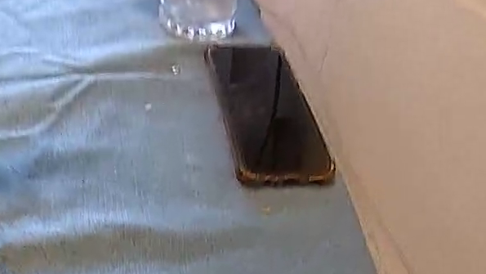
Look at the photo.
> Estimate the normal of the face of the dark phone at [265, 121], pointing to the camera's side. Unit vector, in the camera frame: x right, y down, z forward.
(0.18, -0.73, -0.66)
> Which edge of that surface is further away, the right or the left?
the right edge
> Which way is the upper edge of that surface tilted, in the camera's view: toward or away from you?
away from me
